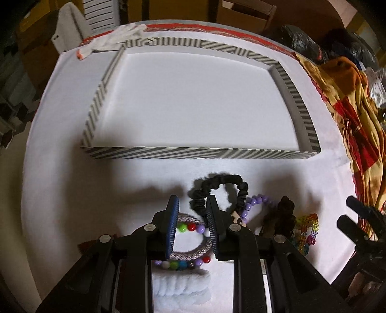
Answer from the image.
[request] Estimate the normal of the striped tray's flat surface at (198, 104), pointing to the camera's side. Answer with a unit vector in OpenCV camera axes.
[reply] (0.16, -0.32, -0.93)
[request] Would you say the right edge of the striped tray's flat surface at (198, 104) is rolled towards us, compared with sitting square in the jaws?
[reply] No.
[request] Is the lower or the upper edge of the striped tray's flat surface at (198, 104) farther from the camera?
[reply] The upper edge.
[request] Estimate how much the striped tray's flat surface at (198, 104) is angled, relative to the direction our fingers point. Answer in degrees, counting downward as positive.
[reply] -32
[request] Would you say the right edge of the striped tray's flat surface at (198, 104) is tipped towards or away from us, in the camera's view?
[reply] Away from us.
